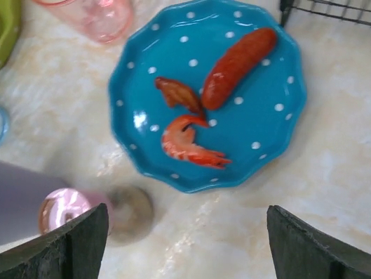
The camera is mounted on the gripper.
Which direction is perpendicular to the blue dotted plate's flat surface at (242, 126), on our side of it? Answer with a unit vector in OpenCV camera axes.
[-0.24, -0.20, -0.95]
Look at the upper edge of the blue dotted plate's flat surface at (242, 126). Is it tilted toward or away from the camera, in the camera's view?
away from the camera
